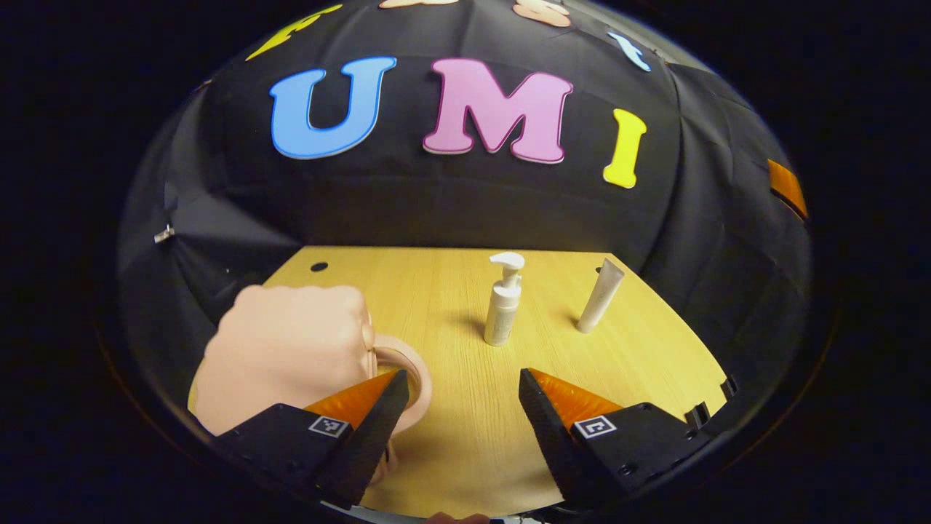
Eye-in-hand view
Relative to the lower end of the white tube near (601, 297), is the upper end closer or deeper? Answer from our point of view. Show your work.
Ends: upper (616, 262); lower (582, 332)
Axis, lower to upper (right, down, forward): (0.14, -0.92, -0.38)
Result: closer

